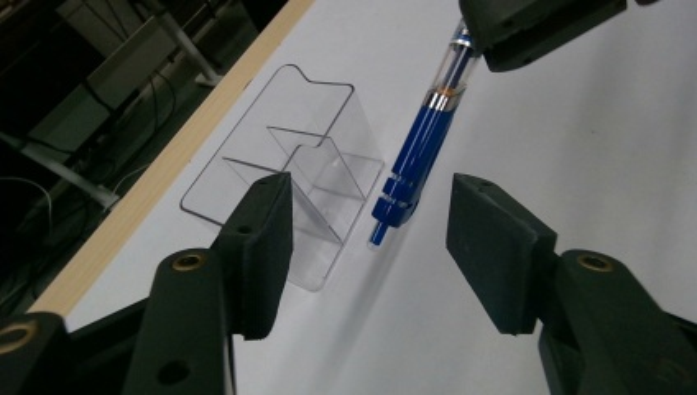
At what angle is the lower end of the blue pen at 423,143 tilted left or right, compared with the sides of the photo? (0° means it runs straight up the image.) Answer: left by 23°
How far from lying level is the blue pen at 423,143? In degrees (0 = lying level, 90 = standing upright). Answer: 28°
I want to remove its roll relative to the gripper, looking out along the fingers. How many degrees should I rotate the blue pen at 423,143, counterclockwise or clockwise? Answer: turn it counterclockwise by 22°
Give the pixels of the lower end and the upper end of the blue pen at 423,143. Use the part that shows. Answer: 378,246 and 473,25
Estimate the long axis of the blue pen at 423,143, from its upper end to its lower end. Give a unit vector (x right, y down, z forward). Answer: x=-0.38, y=0.92, z=0.14
